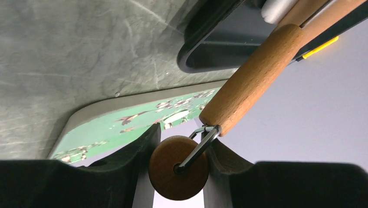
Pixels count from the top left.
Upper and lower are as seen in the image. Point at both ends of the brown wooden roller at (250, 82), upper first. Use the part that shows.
(299, 26) and (210, 129)

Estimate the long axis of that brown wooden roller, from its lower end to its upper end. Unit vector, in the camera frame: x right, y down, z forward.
(0.67, -0.73, 0.12)

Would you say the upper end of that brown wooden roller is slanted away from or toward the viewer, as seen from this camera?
away

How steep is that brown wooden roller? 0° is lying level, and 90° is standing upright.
23 degrees

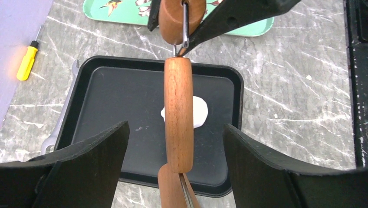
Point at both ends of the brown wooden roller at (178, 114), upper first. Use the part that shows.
(177, 57) and (180, 173)

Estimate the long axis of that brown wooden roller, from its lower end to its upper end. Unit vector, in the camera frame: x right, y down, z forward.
(-0.02, -1.00, -0.10)

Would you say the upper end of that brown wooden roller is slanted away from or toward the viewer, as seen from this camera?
toward

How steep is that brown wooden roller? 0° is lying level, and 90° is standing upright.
22 degrees

